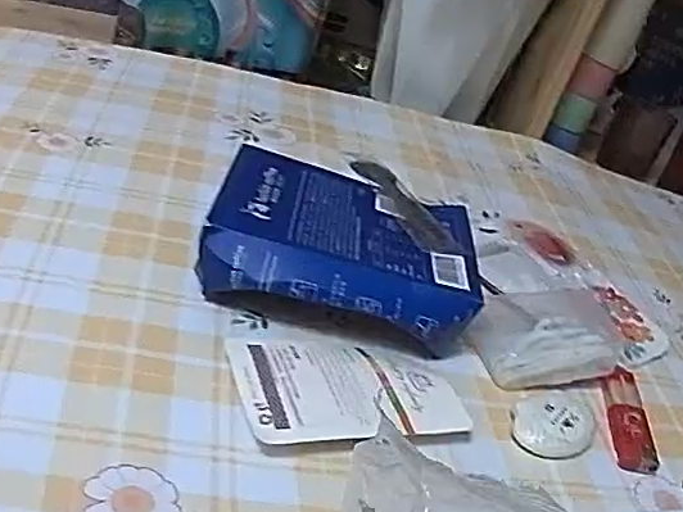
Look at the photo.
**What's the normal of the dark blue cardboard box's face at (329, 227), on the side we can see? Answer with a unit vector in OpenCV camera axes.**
[0.32, -0.83, -0.45]

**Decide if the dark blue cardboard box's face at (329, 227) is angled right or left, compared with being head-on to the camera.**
right

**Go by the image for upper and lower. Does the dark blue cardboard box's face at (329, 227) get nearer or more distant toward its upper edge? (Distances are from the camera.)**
more distant

